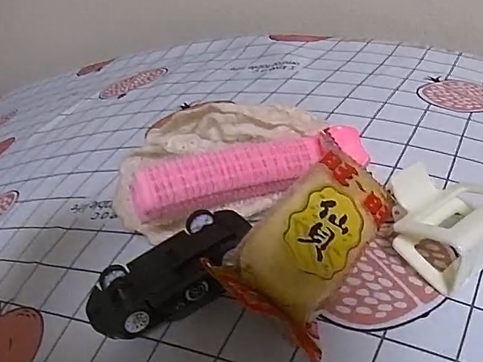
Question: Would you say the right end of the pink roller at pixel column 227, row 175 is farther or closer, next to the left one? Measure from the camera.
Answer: Farther.

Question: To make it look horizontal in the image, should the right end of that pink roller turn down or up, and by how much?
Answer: Turn it down by 15 degrees.

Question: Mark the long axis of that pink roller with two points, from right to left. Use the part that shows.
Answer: column 324, row 154 and column 133, row 206

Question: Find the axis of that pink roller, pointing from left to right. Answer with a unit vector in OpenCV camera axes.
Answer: [0.89, -0.24, 0.38]

